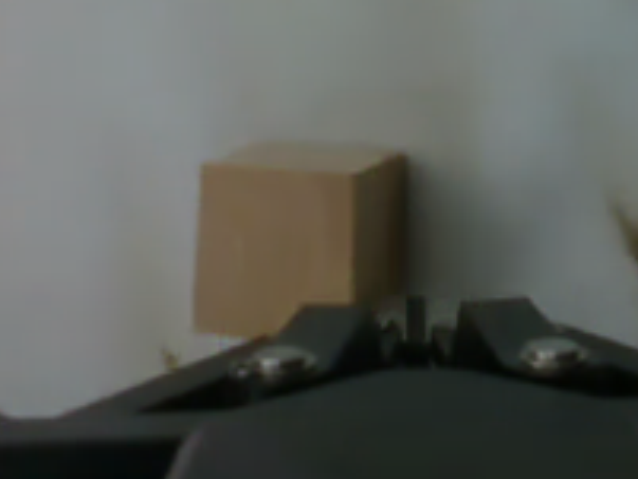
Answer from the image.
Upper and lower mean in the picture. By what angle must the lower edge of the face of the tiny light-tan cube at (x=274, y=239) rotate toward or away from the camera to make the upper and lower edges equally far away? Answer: turn it toward the camera by 4 degrees
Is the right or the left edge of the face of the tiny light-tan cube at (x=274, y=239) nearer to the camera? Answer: right
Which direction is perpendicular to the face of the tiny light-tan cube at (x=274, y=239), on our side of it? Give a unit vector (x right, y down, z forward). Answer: x=-0.33, y=0.07, z=-0.94
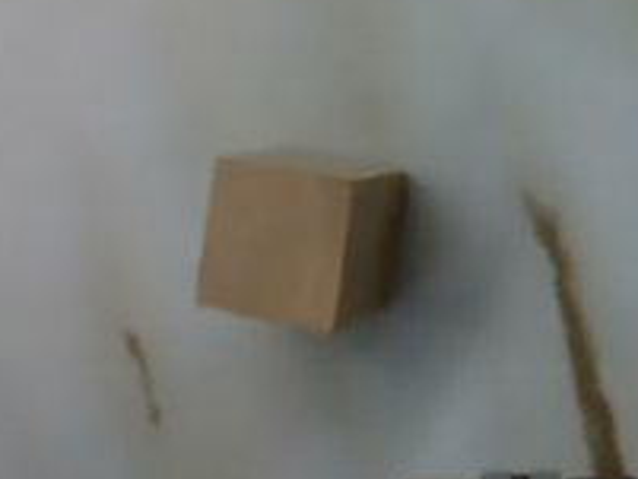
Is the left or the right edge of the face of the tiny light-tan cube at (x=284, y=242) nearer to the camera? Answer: right
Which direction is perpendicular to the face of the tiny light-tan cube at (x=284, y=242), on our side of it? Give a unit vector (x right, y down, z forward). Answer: x=-0.36, y=0.09, z=-0.93
